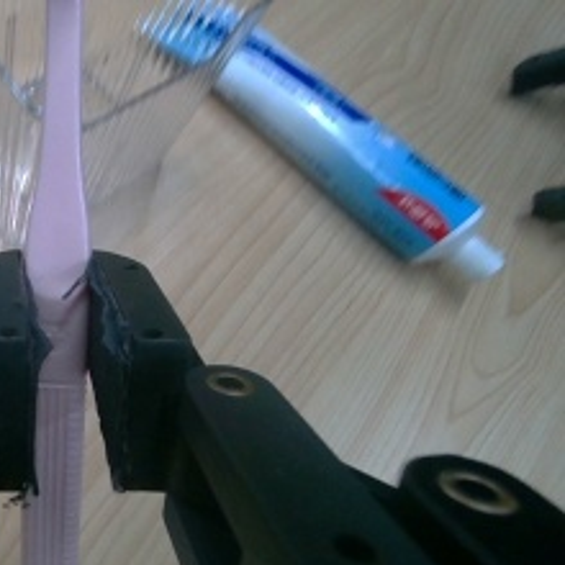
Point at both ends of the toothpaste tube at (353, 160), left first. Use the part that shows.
(232, 56) and (488, 276)
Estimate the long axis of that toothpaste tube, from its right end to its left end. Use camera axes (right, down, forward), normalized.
(-0.69, -0.73, 0.00)
